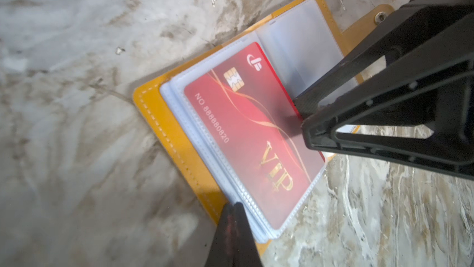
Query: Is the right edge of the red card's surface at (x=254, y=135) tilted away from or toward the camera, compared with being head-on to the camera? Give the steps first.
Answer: Normal (right, down, forward): [0.45, -0.05, -0.89]
Result: away
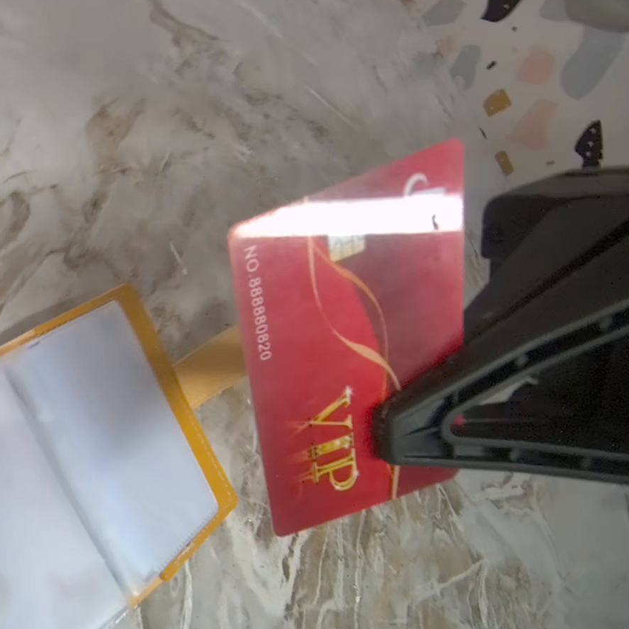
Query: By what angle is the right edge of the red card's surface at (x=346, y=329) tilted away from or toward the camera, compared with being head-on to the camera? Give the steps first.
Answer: Normal (right, down, forward): [0.56, 0.19, -0.80]
Result: 38° away
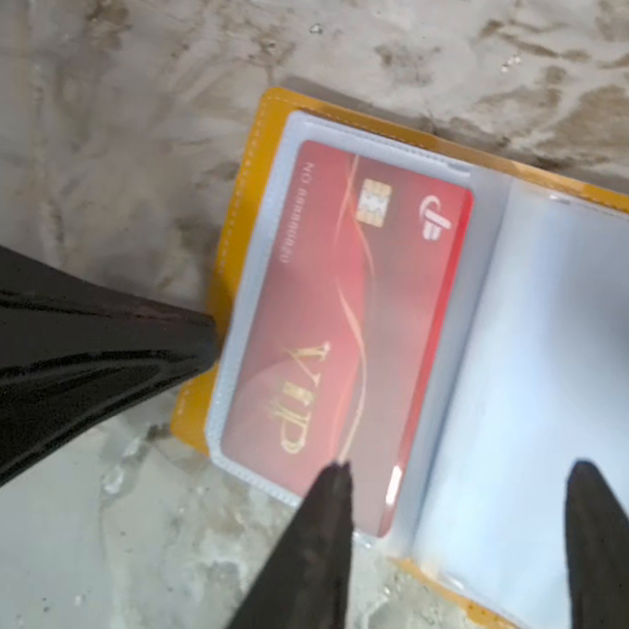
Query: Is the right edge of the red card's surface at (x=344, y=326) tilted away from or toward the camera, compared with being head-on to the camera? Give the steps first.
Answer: Normal (right, down, forward): [-0.50, 0.10, -0.86]
Result: toward
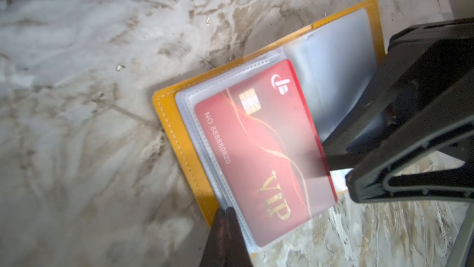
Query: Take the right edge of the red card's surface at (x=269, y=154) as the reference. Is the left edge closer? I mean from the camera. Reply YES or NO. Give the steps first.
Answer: Normal (right, down, forward): [0.21, 0.16, -0.97]
Result: YES
